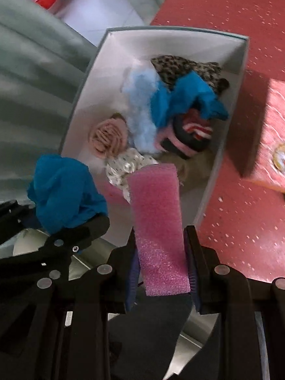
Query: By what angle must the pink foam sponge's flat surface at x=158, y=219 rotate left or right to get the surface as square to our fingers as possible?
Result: Turn it right by 6 deg
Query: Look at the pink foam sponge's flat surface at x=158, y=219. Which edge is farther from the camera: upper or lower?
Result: Lower
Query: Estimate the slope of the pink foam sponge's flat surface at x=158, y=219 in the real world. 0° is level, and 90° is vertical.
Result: 15 deg
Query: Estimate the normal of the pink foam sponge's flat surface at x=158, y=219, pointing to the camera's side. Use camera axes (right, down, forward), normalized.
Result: [-0.19, 0.17, -0.97]
